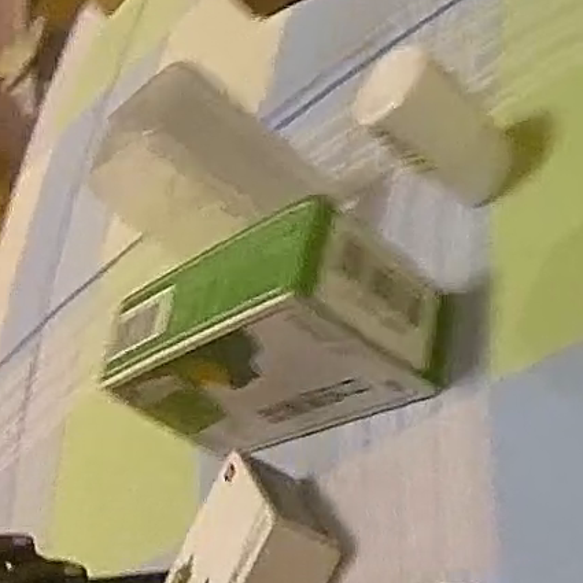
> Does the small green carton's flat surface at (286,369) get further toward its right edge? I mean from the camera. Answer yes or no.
no
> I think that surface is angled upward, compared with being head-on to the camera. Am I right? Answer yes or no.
no
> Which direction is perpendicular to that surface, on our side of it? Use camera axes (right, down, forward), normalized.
(-0.25, 0.83, -0.49)
